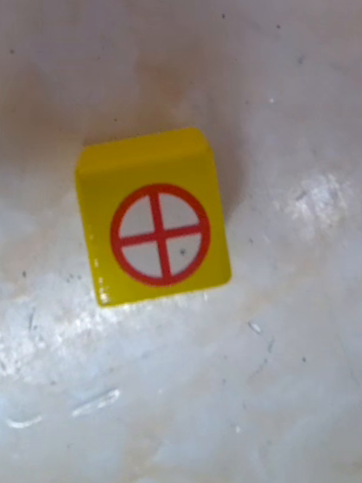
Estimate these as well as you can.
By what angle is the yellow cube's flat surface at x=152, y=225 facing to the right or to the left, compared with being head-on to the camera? 3° to the right
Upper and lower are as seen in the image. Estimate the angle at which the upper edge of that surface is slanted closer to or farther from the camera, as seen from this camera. 19° closer to the camera
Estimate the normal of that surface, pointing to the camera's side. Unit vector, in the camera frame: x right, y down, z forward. (0.09, 0.35, -0.93)
